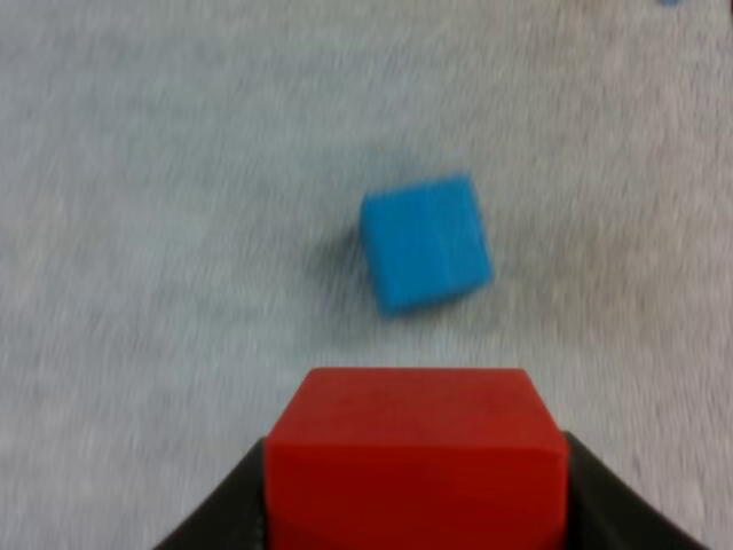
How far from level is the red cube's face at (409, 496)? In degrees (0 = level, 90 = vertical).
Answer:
18 degrees
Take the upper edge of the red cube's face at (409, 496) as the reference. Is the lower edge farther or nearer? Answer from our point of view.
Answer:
farther
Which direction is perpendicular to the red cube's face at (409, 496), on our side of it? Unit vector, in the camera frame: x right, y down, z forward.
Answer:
x=-0.02, y=0.14, z=-0.99
